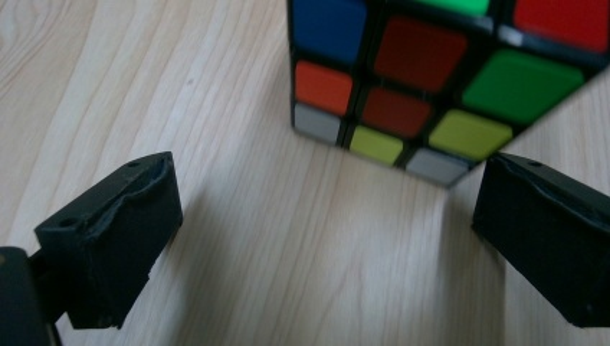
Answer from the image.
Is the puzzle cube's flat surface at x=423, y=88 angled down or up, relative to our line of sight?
down
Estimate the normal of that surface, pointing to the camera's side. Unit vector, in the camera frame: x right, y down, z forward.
(-0.36, 0.85, -0.39)
